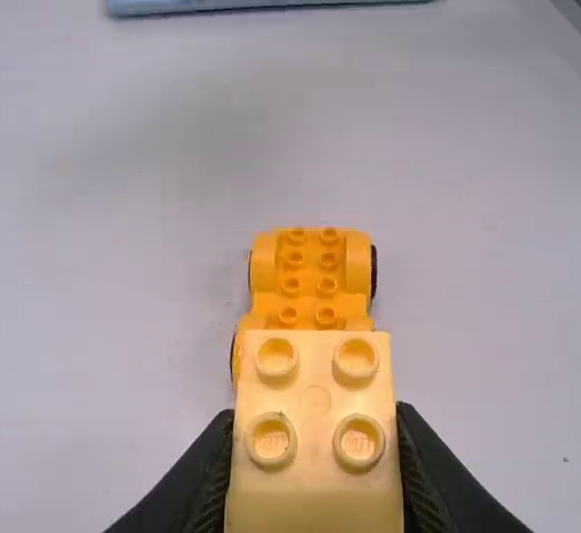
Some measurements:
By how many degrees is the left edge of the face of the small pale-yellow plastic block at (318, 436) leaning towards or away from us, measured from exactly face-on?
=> 0 degrees
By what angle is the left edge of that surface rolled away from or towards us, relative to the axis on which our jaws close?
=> 0 degrees
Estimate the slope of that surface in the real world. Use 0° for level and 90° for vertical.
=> 9 degrees
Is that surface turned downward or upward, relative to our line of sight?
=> up
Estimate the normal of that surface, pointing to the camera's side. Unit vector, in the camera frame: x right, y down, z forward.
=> (-0.05, -0.51, -0.86)
